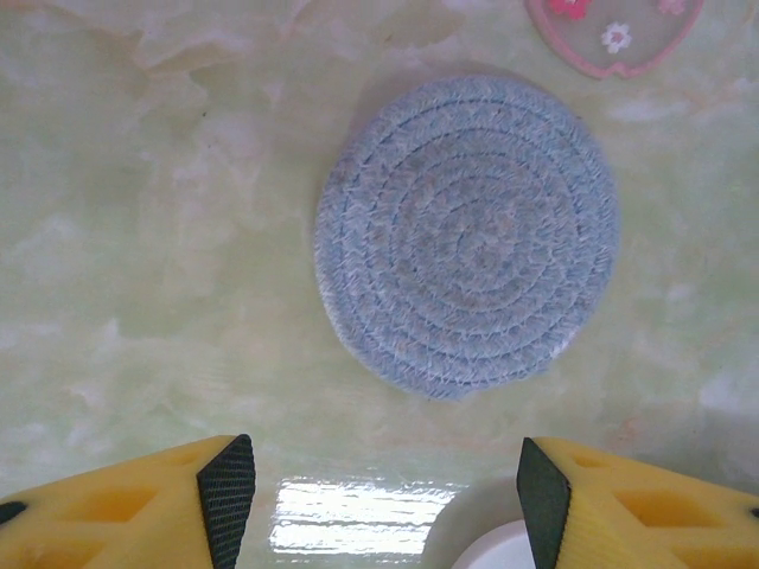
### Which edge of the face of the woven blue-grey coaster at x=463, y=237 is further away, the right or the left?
Right.

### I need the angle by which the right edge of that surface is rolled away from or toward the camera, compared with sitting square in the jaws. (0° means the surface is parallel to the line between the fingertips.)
9 degrees away.

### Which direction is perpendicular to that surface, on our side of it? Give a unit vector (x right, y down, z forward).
(0.14, 0.14, -0.98)

